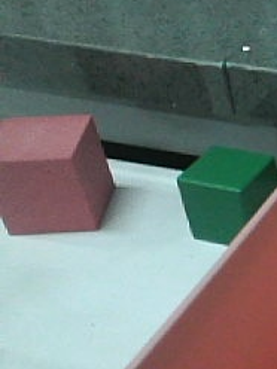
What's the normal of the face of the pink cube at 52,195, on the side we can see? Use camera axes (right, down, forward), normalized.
(-0.19, 0.54, -0.82)
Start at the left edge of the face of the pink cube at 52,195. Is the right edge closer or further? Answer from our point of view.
Closer.
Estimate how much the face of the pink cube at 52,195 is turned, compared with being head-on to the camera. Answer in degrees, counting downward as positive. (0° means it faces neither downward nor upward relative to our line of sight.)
35
